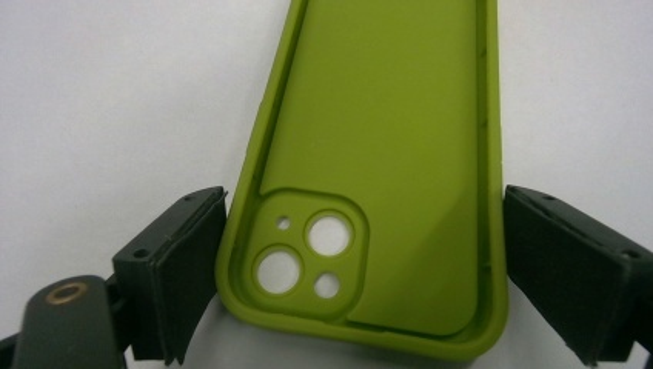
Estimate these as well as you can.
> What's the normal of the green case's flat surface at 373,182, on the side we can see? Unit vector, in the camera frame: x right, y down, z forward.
[-0.03, -0.32, -0.95]
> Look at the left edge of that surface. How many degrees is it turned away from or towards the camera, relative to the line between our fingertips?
1° away from the camera
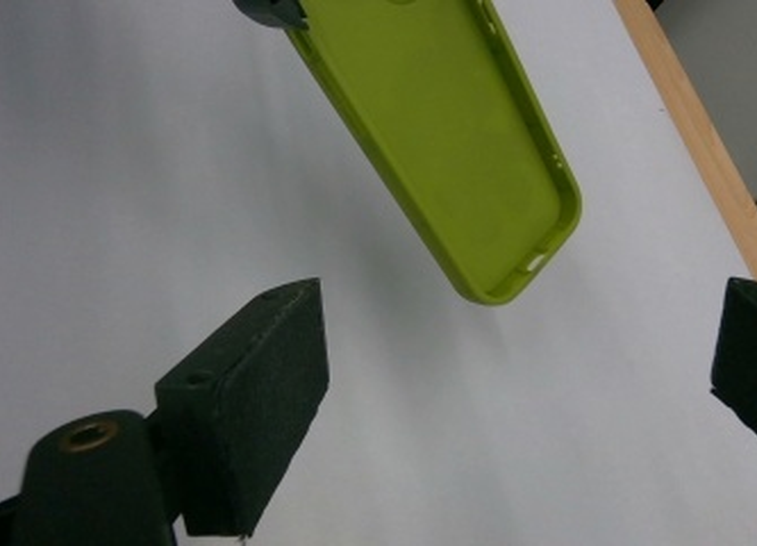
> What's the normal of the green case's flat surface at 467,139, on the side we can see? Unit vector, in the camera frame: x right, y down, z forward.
[0.41, 0.04, -0.91]
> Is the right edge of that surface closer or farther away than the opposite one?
farther away
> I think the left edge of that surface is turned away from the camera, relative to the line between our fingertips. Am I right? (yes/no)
no
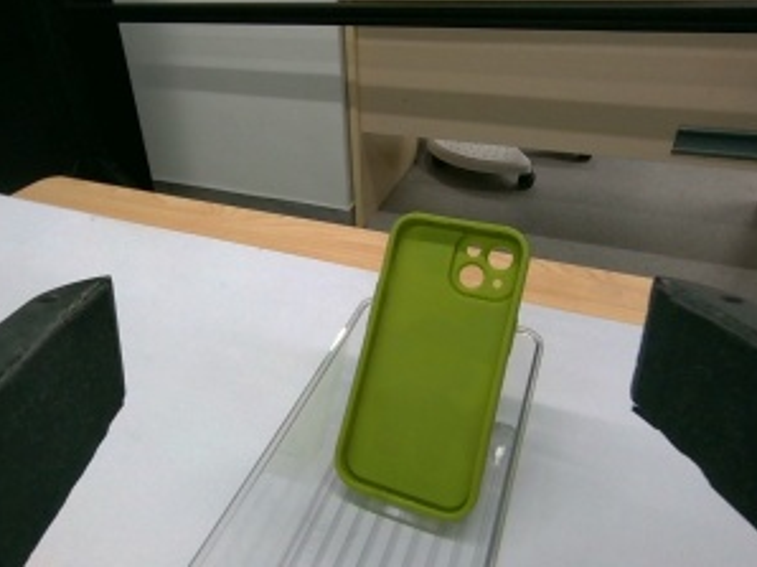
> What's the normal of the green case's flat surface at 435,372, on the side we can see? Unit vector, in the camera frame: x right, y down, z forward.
[-0.23, -0.21, -0.95]
